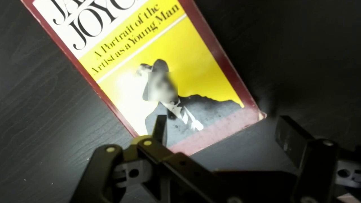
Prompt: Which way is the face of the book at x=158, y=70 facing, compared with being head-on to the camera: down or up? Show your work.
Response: Normal (right, down, forward): x=-0.14, y=0.37, z=-0.92
Result: Down

